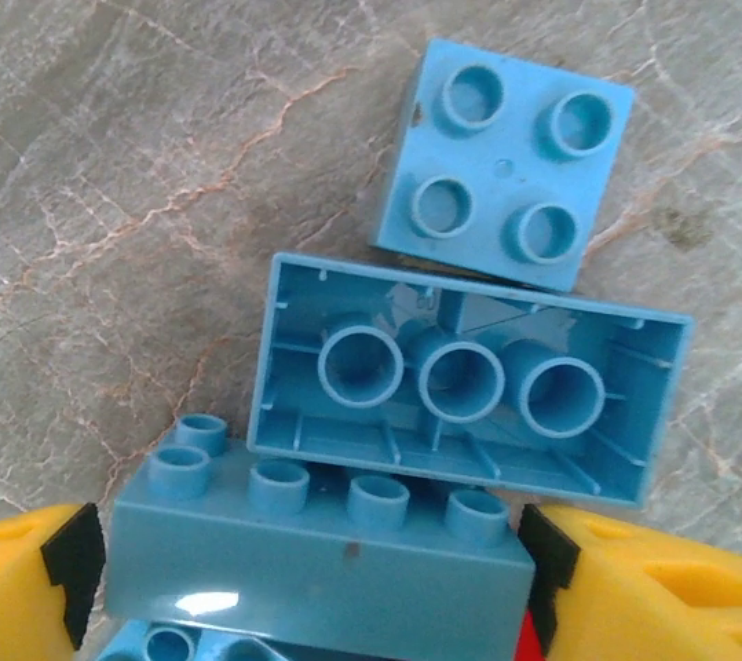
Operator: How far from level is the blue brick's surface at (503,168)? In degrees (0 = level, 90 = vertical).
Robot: 1 deg
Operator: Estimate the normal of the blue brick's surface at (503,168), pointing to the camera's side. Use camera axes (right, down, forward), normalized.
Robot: x=0.07, y=0.18, z=-0.98
